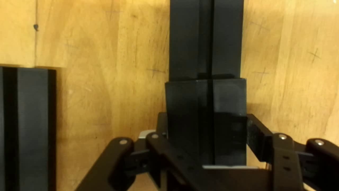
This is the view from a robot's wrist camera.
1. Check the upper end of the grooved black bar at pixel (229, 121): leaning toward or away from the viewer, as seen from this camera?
Toward.
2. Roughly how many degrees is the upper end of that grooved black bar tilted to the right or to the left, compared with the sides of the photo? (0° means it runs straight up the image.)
Left by 1°.
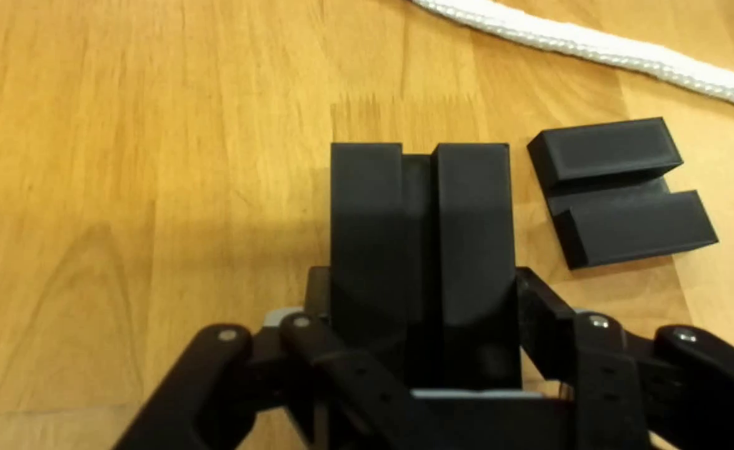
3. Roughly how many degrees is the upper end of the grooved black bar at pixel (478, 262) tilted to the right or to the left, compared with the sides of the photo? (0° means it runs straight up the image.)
Left by 2°.
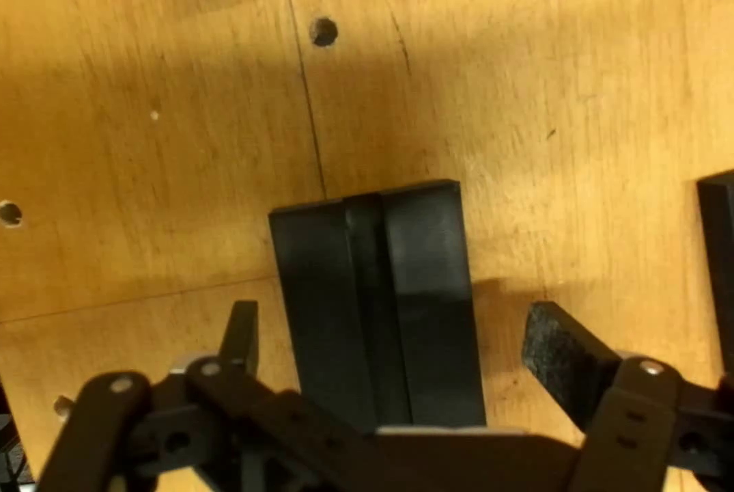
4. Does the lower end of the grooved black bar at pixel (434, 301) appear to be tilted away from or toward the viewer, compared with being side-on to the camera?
Away.
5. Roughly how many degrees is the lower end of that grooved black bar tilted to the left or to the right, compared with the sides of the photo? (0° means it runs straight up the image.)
Right by 8°.
